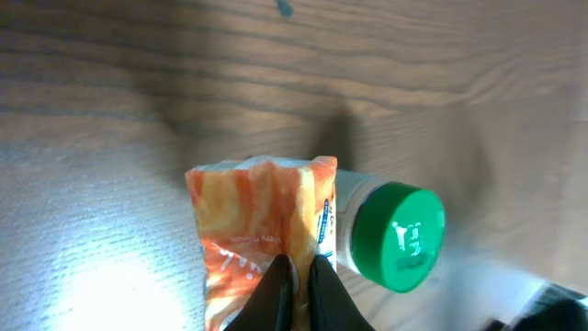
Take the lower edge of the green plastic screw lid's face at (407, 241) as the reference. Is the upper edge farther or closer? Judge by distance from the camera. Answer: Closer.
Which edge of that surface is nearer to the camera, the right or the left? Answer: The left edge.
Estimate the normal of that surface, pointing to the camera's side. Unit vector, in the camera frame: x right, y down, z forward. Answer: [0.56, 0.13, -0.82]
